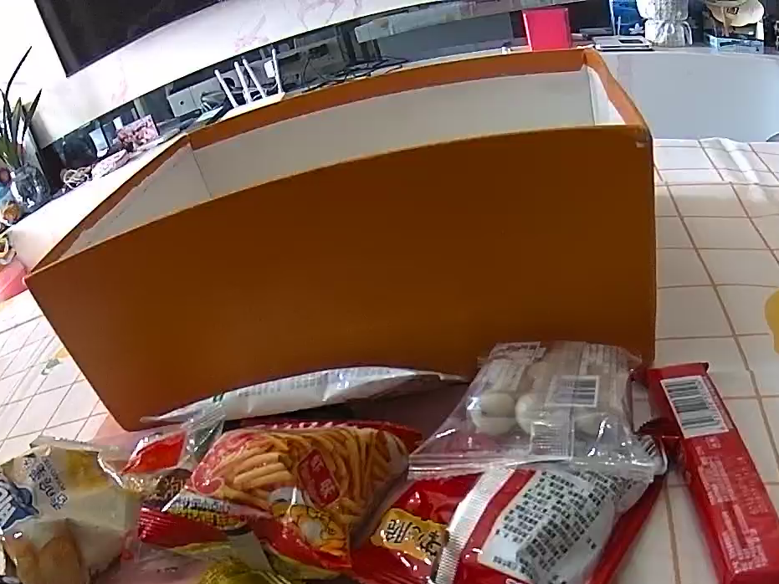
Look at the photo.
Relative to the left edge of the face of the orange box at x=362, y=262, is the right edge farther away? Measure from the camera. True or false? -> False
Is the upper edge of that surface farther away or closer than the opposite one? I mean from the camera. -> Closer
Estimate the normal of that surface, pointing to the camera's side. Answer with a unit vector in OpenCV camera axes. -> (-0.15, 0.52, -0.84)
